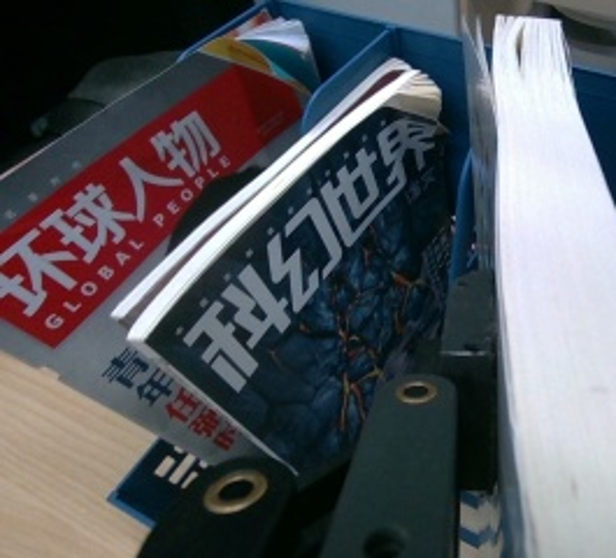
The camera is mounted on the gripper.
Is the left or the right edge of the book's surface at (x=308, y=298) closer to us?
the left edge
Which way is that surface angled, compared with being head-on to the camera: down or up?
down
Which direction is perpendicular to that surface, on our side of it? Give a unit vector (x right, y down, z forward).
x=0.73, y=0.24, z=-0.64
